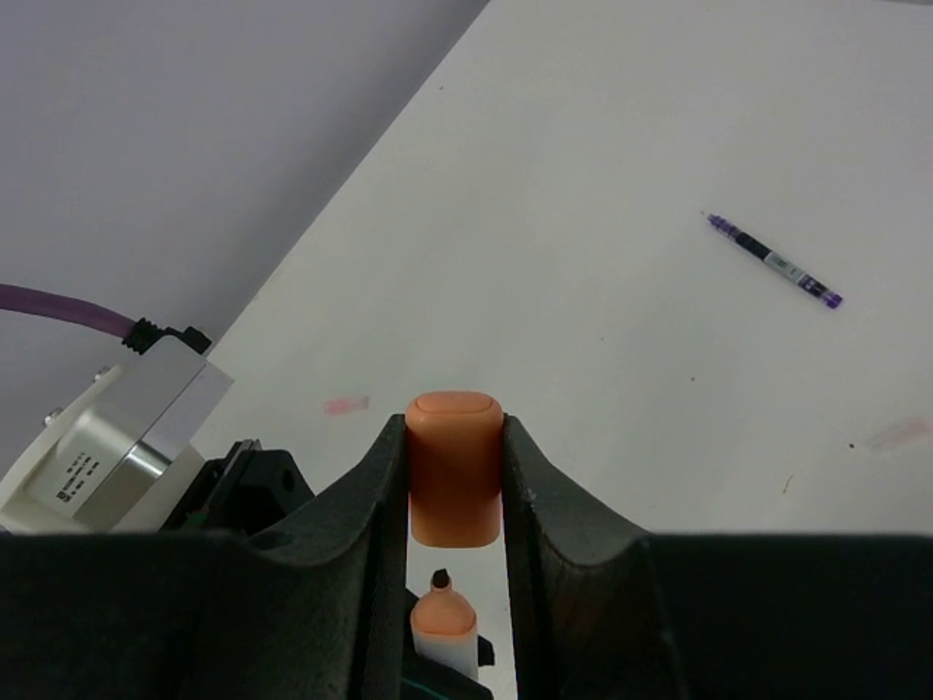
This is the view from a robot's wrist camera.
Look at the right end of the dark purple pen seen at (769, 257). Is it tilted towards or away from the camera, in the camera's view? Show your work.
Ends: right (839, 304); left (703, 213)
Axis, left to right (right, down, forward): [0.53, 0.64, -0.56]
Result: towards
